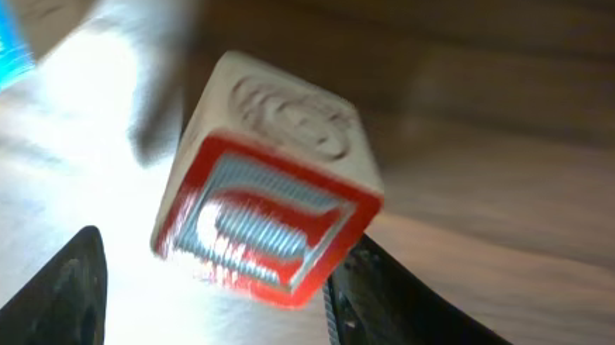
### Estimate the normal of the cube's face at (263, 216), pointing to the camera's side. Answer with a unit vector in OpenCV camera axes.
x=0.09, y=0.43, z=-0.90

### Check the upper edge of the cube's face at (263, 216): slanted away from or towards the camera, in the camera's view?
Towards the camera.

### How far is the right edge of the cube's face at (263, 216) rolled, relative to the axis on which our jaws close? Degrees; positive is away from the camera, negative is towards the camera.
-7

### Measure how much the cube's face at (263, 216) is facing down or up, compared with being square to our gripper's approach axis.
9 degrees up.

